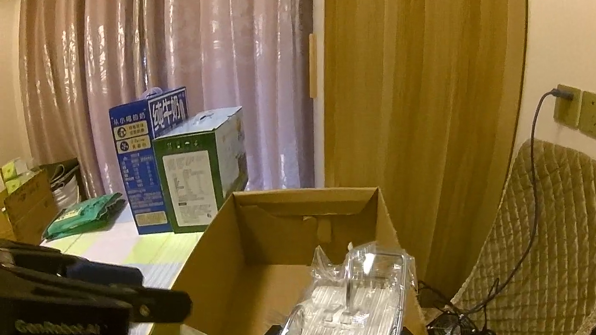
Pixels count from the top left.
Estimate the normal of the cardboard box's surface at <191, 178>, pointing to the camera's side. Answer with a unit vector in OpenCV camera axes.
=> [-0.03, 0.32, -0.95]
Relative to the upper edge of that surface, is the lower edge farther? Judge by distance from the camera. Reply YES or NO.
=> YES
